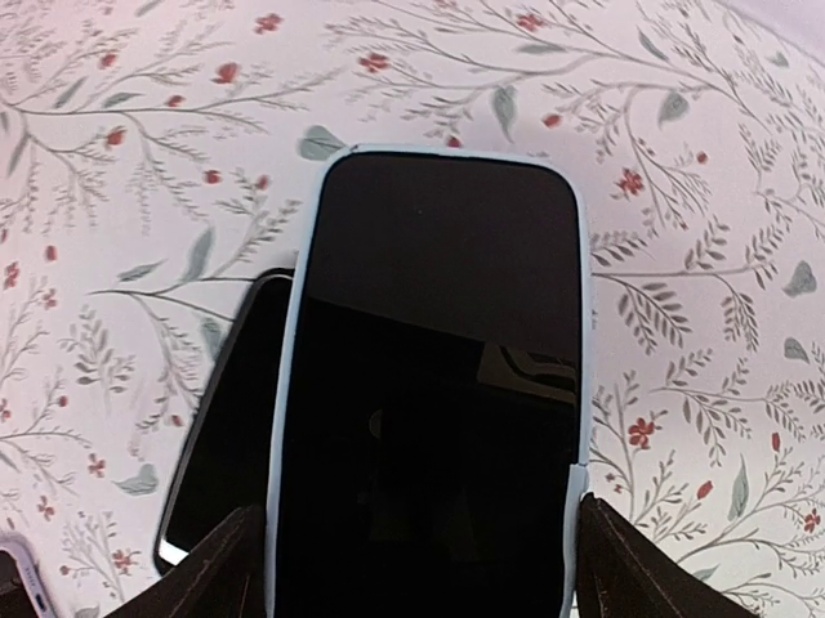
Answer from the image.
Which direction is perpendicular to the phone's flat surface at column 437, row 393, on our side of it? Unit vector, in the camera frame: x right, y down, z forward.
[0.01, -0.26, -0.97]

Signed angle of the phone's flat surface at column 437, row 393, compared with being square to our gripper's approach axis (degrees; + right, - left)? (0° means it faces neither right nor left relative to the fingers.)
2

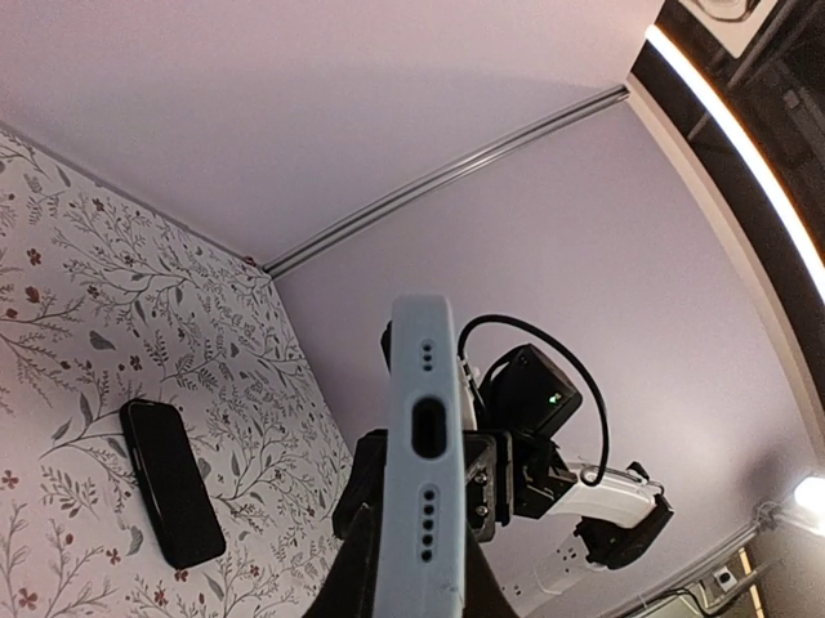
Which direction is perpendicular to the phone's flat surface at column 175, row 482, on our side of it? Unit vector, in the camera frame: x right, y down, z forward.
[0.89, -0.46, -0.07]

